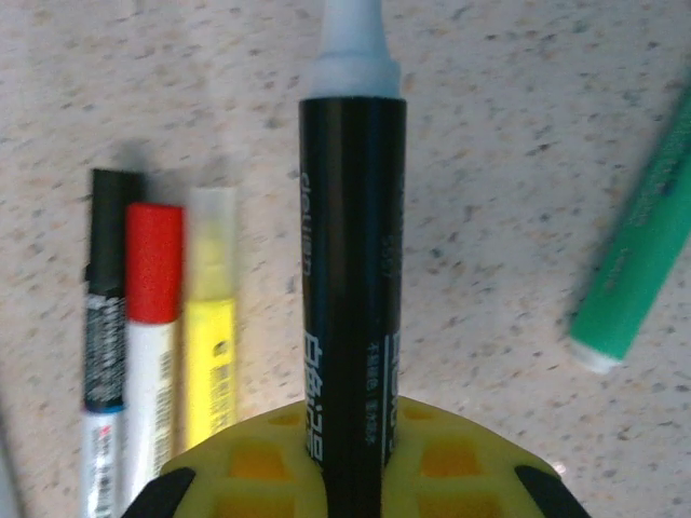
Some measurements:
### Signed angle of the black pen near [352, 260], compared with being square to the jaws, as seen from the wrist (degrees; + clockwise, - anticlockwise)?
2

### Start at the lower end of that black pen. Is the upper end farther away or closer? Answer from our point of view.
Closer

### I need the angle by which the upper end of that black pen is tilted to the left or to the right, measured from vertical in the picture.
1° right

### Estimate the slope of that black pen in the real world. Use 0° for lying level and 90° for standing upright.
5°

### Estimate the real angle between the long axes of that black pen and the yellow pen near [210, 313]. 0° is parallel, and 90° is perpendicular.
6°

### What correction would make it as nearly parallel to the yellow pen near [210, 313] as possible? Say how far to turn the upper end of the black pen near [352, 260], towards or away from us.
Turn it 6° away from us

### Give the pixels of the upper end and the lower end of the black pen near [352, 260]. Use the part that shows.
[356, 0] and [347, 517]

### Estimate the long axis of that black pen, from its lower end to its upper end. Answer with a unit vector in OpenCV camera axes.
x=0.01, y=-0.98, z=-0.20

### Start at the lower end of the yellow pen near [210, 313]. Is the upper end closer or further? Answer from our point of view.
Closer

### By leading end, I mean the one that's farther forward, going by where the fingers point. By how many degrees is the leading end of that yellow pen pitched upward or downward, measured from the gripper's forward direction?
70° up

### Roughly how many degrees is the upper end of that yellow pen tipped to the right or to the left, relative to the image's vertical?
0°

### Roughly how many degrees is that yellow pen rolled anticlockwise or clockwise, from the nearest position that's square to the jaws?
3° clockwise

